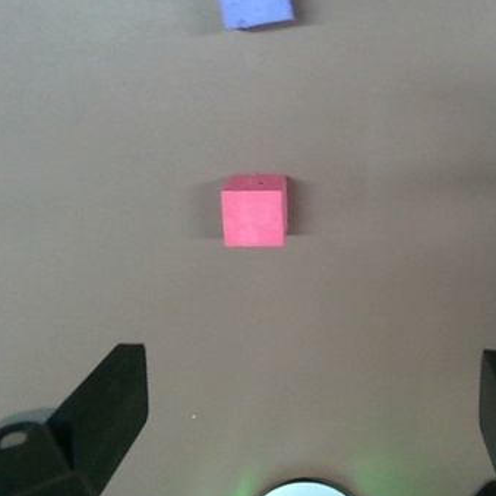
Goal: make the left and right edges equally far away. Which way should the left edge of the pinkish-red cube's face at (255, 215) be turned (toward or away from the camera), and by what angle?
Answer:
turn it toward the camera by 7°
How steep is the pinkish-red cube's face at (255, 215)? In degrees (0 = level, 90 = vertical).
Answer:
0°
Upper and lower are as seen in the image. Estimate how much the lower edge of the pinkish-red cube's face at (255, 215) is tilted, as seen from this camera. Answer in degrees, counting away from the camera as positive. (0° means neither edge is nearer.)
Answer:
18
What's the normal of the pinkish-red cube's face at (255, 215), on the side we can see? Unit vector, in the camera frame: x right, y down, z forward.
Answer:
x=-0.13, y=0.36, z=-0.92
